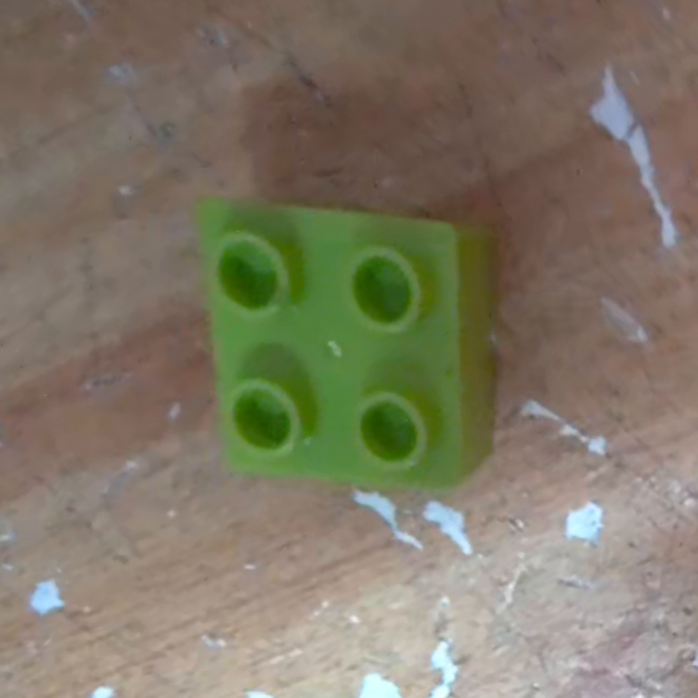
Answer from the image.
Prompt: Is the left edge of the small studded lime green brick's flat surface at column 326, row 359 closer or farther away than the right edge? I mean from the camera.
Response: Farther away.

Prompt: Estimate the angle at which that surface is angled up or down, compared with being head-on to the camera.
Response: 5° down.

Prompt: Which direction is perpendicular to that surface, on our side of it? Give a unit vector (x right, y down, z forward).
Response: x=-0.30, y=0.06, z=-0.95

